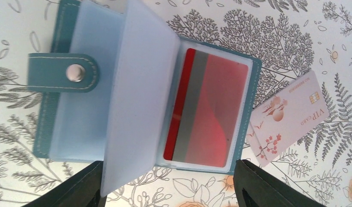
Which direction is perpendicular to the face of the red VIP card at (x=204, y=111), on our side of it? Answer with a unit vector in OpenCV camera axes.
(0.30, 0.13, -0.95)
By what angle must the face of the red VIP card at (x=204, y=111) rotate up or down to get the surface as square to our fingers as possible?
Turn it down by 17 deg.
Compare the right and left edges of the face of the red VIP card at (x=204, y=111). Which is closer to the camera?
Left.
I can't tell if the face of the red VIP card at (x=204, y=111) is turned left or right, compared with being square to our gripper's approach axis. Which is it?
Right.
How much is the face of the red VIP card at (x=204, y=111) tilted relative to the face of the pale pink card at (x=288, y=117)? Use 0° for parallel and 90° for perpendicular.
3 deg.
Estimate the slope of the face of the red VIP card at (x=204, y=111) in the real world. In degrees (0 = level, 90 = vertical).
3 deg.
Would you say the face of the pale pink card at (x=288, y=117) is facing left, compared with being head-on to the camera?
No.
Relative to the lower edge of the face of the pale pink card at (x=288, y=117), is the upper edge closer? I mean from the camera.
Yes.
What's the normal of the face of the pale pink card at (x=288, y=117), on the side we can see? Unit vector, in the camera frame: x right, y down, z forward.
(0.29, 0.09, -0.95)
